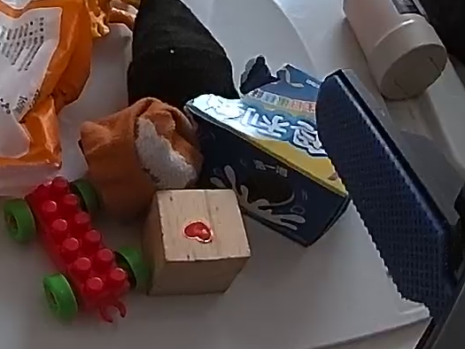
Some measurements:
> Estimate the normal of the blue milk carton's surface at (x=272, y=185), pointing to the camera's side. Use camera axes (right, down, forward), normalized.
(-0.46, 0.62, -0.64)
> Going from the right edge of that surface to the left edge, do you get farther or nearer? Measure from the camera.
farther
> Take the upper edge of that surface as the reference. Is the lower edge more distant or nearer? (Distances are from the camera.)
more distant
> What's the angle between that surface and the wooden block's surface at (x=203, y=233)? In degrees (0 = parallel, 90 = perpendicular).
90°
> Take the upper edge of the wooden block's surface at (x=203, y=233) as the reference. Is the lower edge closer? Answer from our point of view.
yes
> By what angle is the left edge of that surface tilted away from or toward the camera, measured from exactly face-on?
toward the camera by 19°
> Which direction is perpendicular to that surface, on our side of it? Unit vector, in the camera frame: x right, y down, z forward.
(0.31, -0.55, -0.77)
